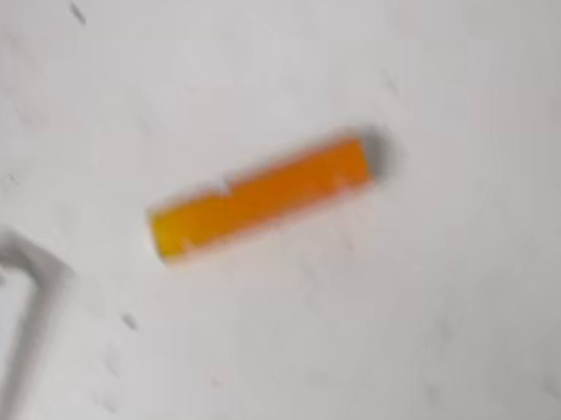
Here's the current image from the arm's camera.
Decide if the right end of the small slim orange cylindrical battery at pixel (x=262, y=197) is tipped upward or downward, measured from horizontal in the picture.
up
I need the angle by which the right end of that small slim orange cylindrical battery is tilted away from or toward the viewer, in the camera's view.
1 degree toward
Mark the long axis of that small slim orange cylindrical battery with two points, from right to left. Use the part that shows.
(x=374, y=151) and (x=154, y=242)
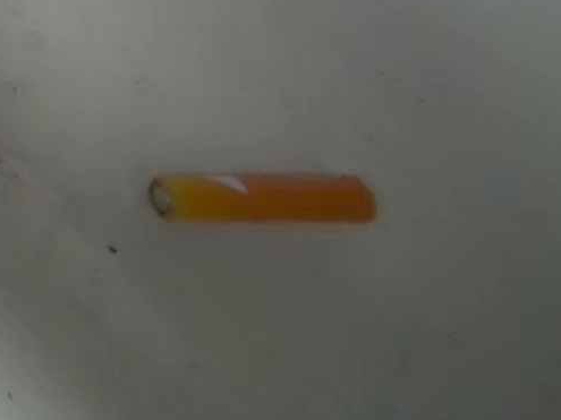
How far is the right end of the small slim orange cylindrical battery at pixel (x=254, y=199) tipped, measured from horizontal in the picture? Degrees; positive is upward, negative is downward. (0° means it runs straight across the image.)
0
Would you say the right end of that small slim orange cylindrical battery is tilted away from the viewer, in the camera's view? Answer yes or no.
yes
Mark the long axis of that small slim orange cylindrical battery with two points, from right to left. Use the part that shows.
(x=374, y=198) and (x=149, y=199)
